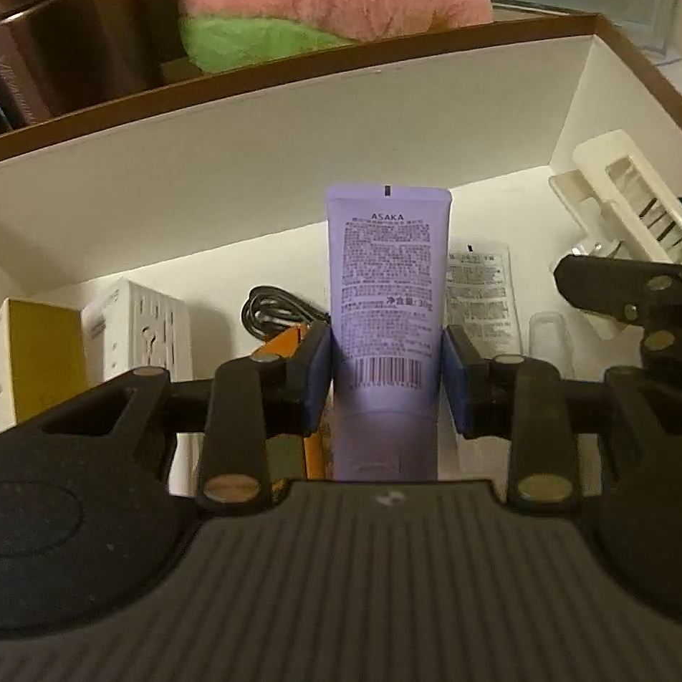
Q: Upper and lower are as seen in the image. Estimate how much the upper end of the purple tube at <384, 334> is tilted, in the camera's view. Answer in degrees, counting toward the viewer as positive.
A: -17
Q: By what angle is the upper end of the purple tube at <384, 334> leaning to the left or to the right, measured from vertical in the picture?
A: Right by 1°
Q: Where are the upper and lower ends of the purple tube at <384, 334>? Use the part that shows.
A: <387, 185> and <381, 482>
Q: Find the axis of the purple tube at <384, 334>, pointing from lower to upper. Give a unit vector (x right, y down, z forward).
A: x=0.05, y=-0.97, z=0.26
